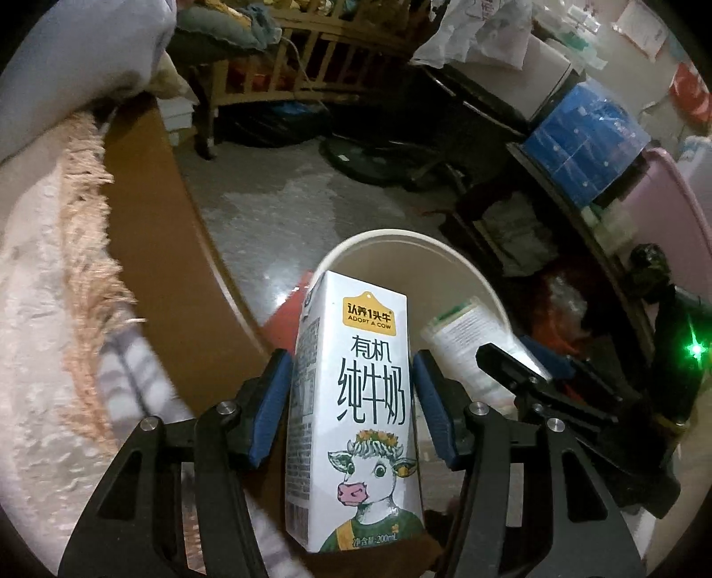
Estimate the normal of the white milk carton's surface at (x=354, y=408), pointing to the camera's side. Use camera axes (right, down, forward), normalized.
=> x=0.30, y=-0.52, z=-0.80
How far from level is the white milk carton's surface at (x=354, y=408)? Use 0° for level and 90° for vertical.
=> 7 deg
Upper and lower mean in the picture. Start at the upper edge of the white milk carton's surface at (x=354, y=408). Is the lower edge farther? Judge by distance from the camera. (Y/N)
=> N
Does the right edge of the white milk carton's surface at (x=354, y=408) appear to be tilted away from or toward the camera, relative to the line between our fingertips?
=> Away
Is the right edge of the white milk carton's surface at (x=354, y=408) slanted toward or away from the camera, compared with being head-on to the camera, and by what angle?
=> Away by 17 deg
